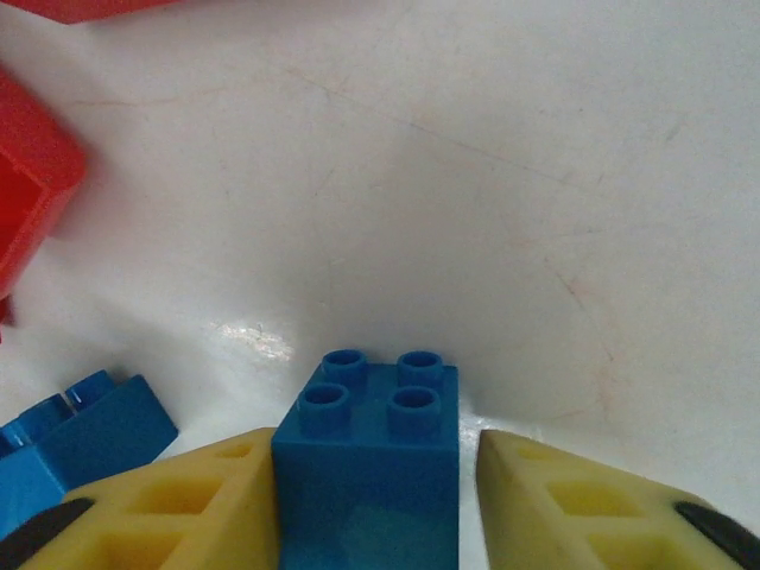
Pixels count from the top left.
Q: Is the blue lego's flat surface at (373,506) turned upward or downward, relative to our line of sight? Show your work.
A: Normal (right, down, forward): (-0.15, 0.21, -0.97)
Result: down
